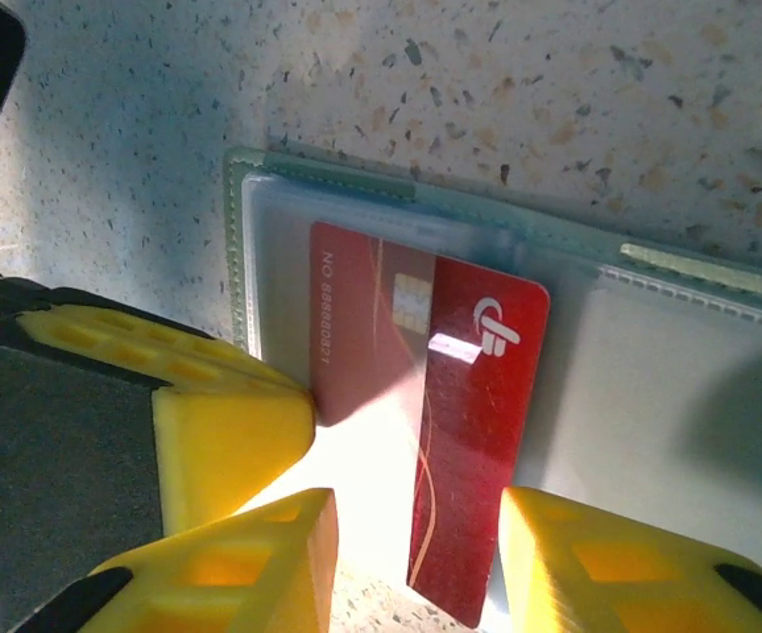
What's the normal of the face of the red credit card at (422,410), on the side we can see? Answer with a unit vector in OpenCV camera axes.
[-0.63, 0.29, -0.72]
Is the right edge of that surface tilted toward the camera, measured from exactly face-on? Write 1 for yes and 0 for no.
1
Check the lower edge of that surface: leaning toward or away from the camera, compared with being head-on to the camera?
Away
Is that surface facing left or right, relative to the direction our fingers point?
Left
